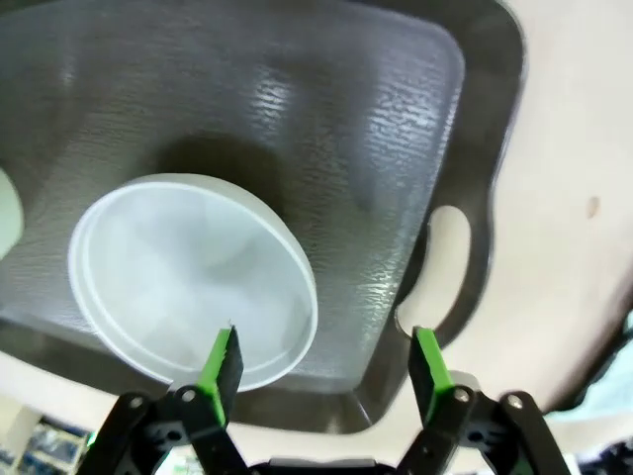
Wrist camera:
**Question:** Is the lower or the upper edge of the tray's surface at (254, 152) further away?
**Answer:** the lower edge

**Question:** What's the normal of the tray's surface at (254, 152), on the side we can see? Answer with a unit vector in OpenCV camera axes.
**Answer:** [-0.01, 0.49, -0.87]

